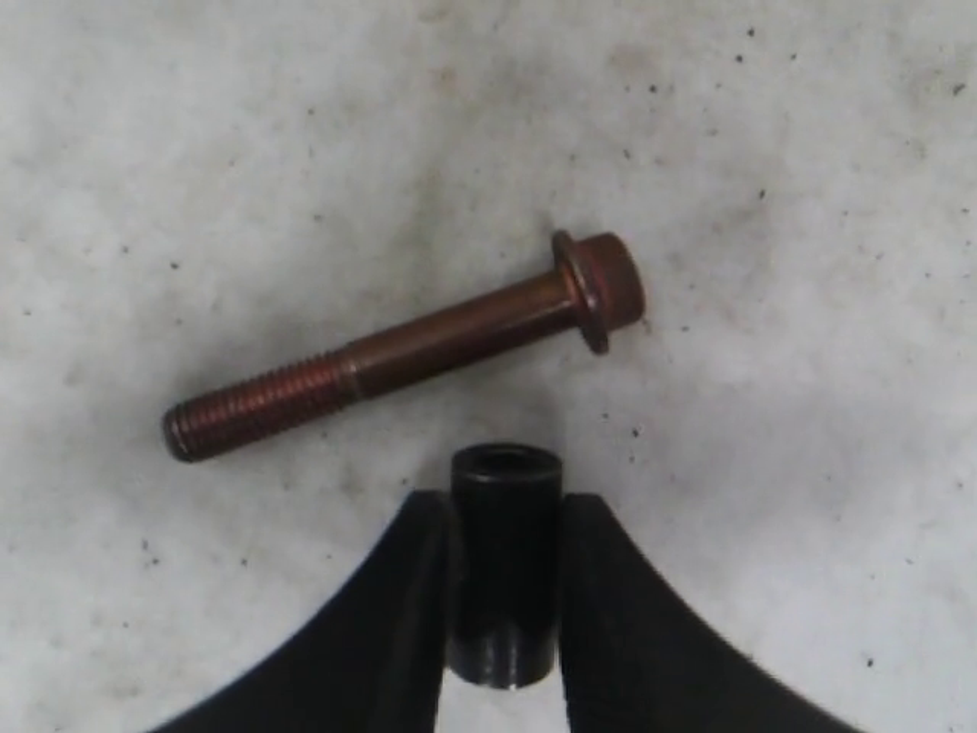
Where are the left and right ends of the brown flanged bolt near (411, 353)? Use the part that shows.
(166, 443) and (637, 270)
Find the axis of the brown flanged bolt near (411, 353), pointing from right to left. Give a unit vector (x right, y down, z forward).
[-0.94, 0.35, 0.01]
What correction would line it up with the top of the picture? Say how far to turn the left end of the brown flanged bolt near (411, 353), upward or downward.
Turn it 20 deg up.
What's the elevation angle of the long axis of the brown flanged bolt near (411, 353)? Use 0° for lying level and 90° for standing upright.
5 deg.
